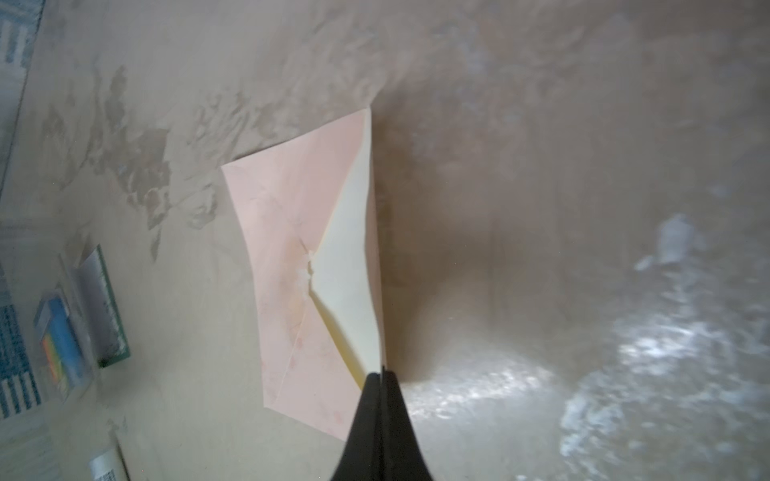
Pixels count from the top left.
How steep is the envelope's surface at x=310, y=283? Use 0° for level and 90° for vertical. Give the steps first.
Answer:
Normal (right, down, forward): x=-0.48, y=0.11, z=-0.87
Up: x=-0.44, y=0.11, z=-0.89
Result: 3°
